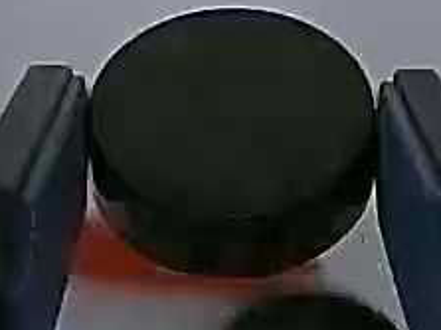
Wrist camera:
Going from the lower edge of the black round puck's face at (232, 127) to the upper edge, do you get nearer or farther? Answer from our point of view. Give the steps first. Normal (right, down, forward): [-0.05, -0.65, -0.76]
Result: Farther
